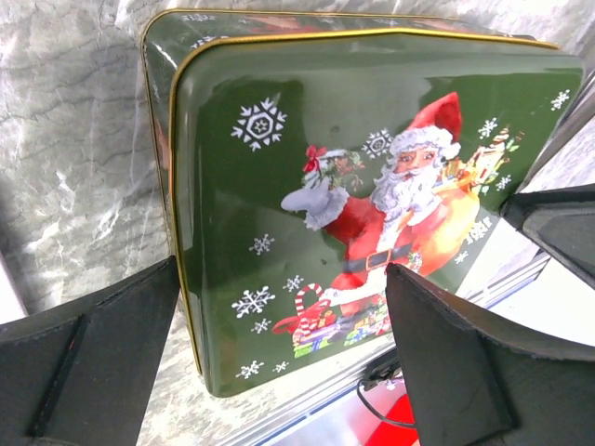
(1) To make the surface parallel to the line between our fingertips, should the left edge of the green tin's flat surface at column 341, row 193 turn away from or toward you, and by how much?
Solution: turn it 26° away from me
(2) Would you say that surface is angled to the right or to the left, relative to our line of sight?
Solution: to the right
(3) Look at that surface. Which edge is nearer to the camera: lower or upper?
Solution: the upper edge
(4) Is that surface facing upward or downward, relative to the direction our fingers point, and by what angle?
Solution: 9° upward
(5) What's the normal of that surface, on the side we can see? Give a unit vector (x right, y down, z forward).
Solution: (0.43, 0.59, -0.68)
